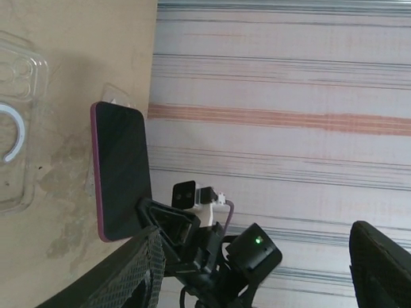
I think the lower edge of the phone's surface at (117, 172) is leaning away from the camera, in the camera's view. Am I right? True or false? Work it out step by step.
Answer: Normal (right, down, forward): [0.85, -0.21, -0.48]
Result: False.
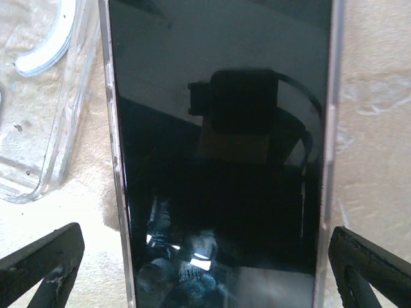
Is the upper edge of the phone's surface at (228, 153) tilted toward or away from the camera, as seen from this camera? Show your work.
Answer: Normal (right, down, forward): [-0.10, 0.20, -0.98]
Result: Toward.
